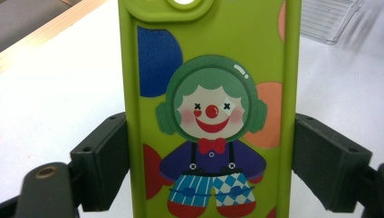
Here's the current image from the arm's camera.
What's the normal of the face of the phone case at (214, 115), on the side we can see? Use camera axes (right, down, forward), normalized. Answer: x=-0.02, y=0.18, z=-0.98
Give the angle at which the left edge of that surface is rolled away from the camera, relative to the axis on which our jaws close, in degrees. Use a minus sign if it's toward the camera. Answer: 1
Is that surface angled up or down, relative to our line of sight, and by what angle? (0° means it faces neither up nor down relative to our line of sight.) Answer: Down by 12 deg.
